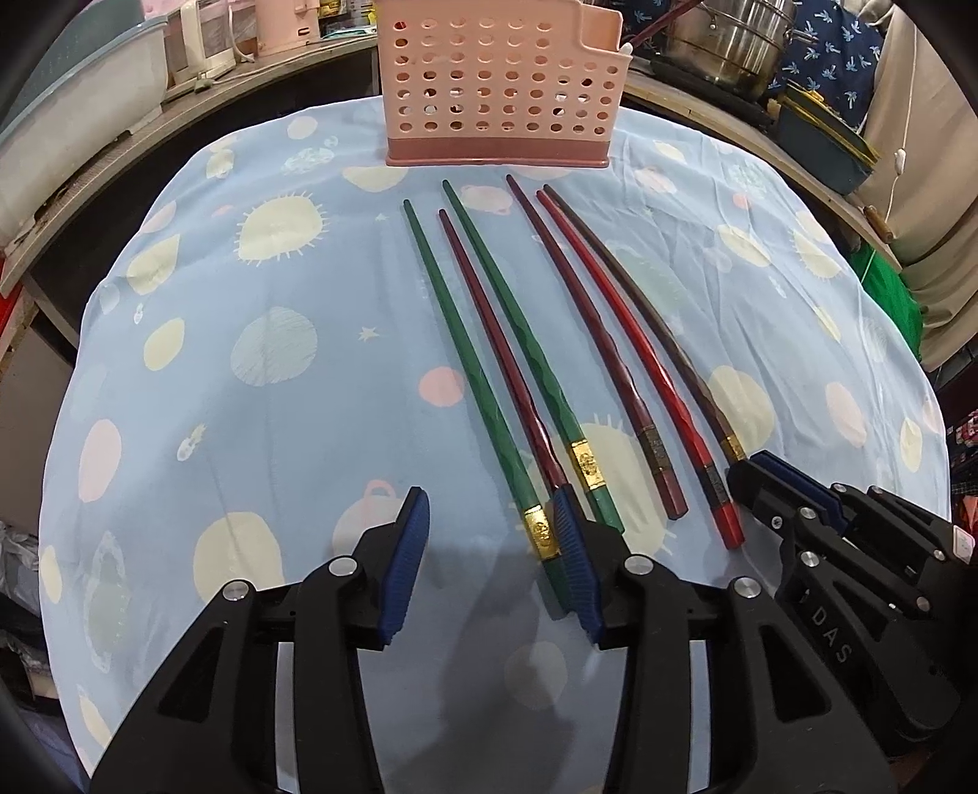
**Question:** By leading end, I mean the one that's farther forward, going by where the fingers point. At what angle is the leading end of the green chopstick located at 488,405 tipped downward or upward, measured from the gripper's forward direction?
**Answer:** 46° up

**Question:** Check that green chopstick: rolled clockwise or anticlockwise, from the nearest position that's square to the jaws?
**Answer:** anticlockwise

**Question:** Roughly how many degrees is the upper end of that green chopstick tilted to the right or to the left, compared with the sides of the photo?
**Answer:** 22° left

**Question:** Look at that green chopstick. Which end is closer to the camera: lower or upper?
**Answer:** lower

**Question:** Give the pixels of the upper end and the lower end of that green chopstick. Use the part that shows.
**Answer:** 405,200 and 572,609

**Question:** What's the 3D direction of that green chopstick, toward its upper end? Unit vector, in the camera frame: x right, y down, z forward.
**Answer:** (-0.34, -0.83, 0.44)

